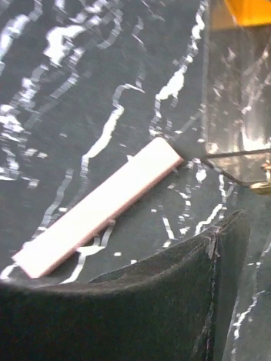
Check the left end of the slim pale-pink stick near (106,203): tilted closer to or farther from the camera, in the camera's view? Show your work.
Ends: left (23,272); right (172,147)
Axis, right to left (right, down, forward): [-0.69, 0.66, 0.31]
Result: Farther

